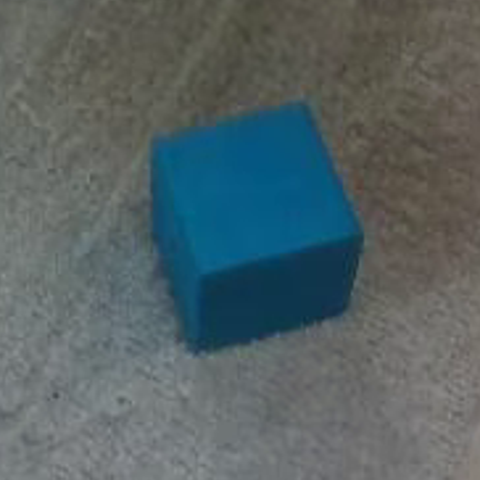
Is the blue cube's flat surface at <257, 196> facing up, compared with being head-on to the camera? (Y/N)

Y

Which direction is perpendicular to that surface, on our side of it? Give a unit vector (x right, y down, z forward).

(-0.01, -0.51, -0.86)

